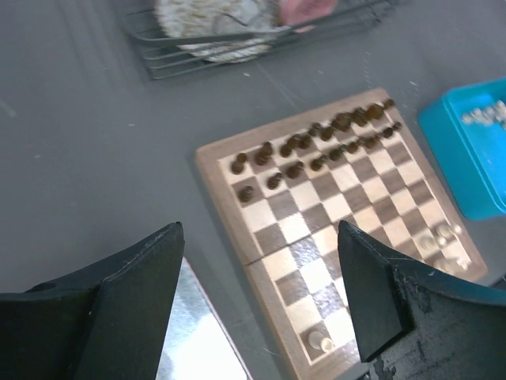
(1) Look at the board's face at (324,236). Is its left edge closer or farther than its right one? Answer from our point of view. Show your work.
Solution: Normal (right, down, forward): x=0.21, y=-0.28, z=-0.94
Result: closer
